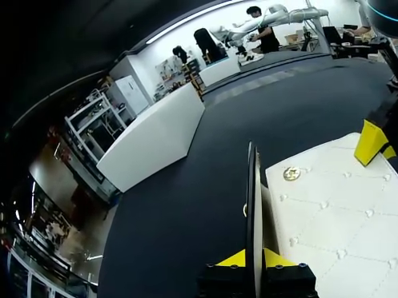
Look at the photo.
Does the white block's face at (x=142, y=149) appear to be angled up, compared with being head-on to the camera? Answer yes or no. no
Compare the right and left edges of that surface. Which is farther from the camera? the left edge
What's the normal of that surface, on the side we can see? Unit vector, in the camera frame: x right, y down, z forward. [-0.14, 0.50, -0.86]
